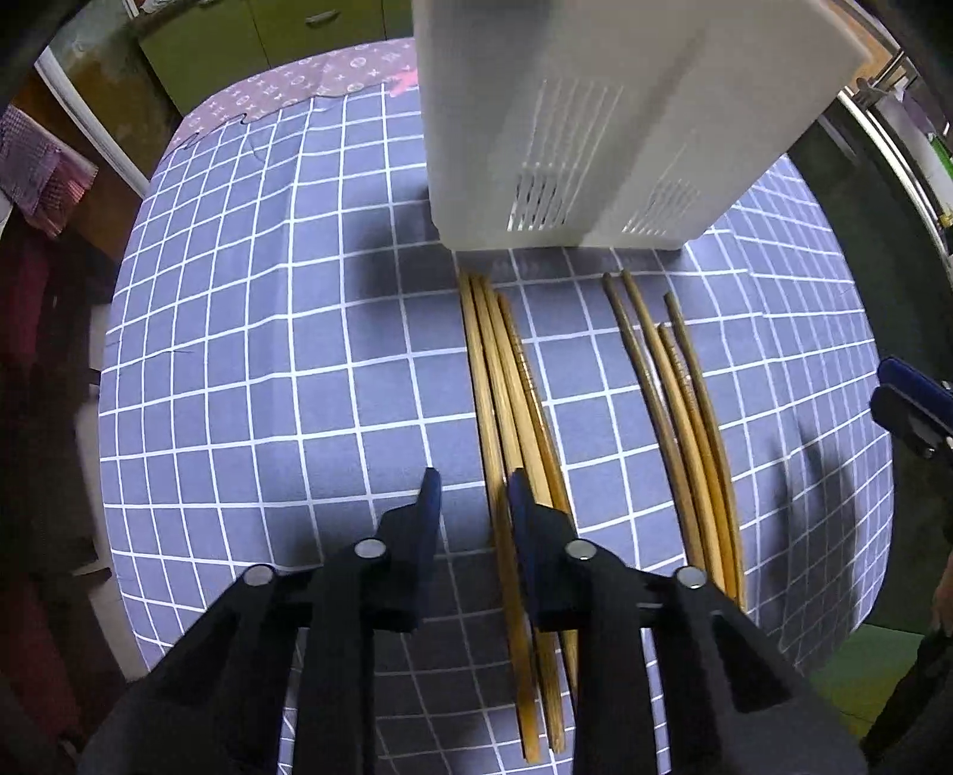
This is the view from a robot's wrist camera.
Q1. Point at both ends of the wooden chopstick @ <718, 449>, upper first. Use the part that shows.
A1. <665, 294> and <742, 610>

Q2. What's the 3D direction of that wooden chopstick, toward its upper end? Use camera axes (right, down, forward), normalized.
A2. [-0.26, -0.94, 0.21]

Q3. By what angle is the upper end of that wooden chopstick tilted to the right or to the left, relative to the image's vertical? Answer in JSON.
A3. {"direction": "left", "degrees": 14}

